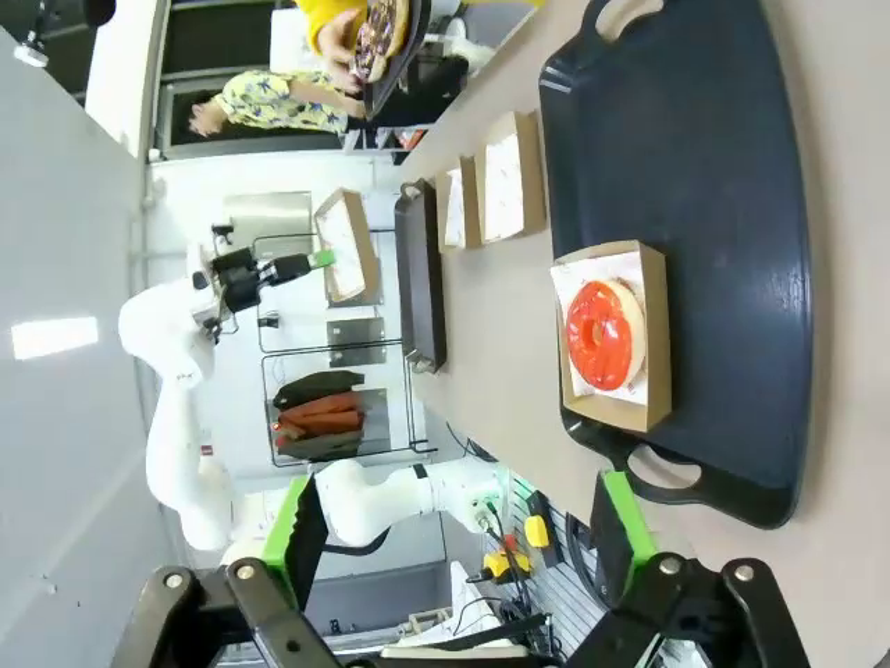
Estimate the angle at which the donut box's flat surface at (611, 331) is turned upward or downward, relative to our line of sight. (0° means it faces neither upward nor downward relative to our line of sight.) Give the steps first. Normal (right, down, forward): (-0.92, 0.07, -0.39)
Result: 5° downward
